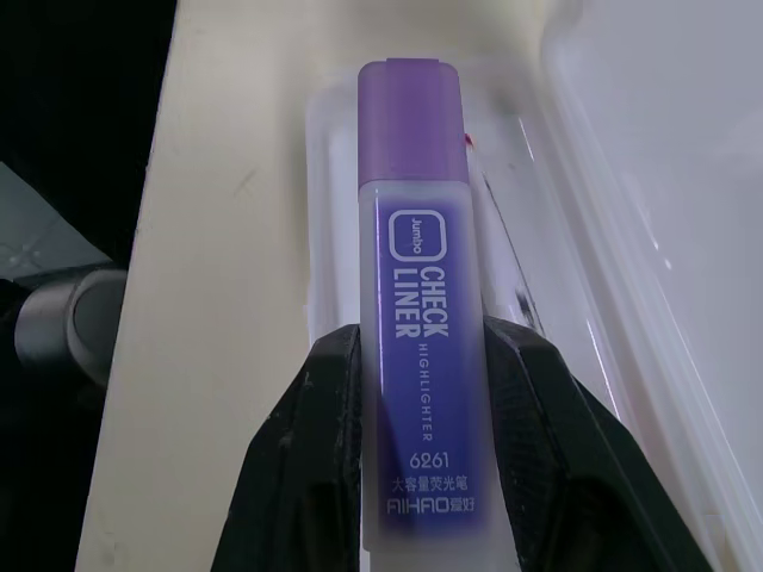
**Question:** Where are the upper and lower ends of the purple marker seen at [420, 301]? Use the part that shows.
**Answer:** [410, 58] and [430, 552]

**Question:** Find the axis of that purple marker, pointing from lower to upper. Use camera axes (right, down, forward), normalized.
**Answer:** (-0.01, -0.95, 0.32)

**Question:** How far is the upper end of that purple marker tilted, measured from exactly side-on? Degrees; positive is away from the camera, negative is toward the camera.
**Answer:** 21

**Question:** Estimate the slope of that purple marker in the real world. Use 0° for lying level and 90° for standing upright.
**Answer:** 9°

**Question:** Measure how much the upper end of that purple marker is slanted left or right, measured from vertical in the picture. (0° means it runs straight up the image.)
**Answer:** 2° left

